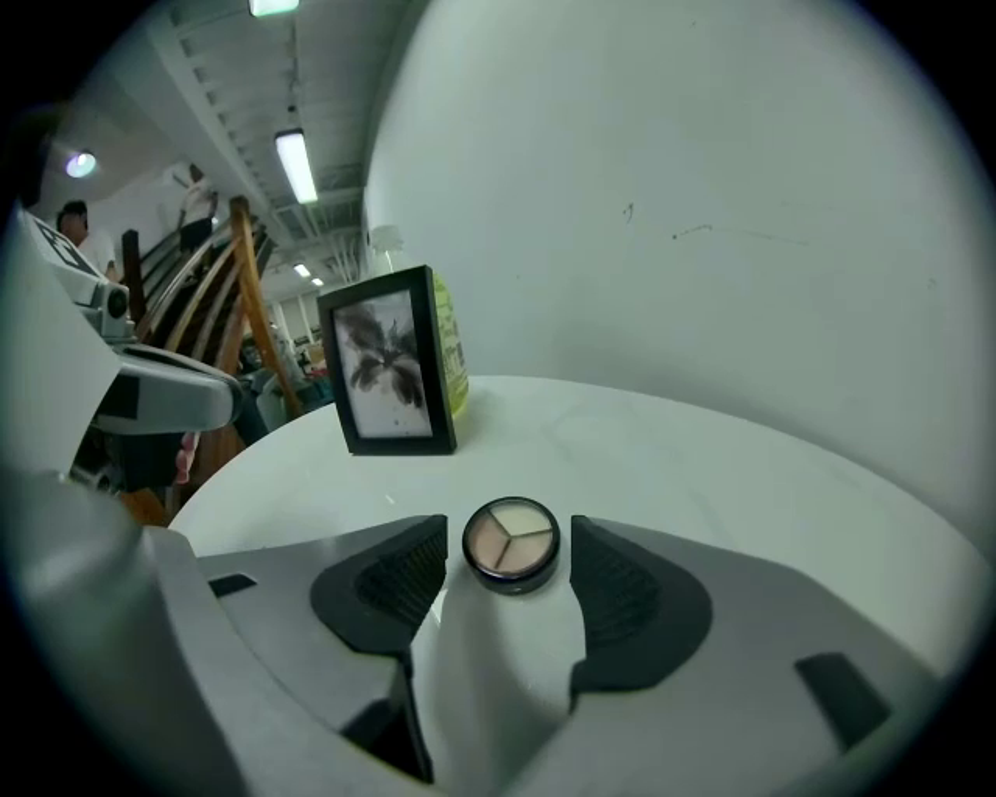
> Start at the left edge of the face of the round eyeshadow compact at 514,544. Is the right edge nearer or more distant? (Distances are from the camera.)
Nearer.
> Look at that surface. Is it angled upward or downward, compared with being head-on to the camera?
Upward.
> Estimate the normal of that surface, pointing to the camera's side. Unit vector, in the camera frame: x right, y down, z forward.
(-0.17, -0.87, -0.46)
